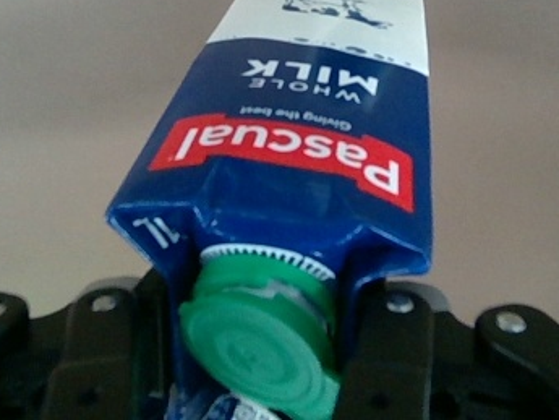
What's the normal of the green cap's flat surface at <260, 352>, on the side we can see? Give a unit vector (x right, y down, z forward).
[-0.30, 0.63, -0.72]
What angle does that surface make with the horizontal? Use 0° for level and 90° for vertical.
14°.
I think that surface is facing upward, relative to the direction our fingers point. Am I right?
Nope.
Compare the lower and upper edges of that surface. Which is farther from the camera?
Lower.
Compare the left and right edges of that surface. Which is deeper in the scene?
Left.
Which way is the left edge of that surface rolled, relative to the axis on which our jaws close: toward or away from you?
Away.
